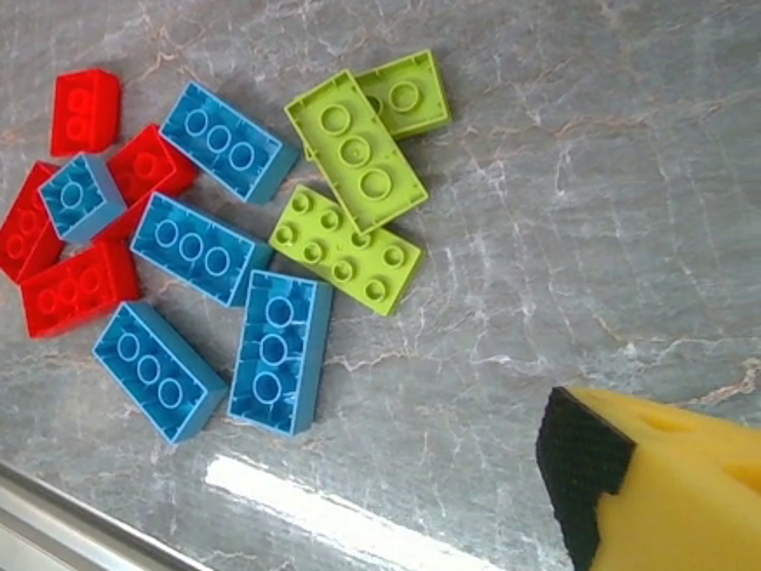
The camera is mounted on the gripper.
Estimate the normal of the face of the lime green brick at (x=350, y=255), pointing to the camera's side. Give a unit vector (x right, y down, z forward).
x=-0.30, y=-0.05, z=-0.95
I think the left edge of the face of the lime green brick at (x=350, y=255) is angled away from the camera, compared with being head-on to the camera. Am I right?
Yes.
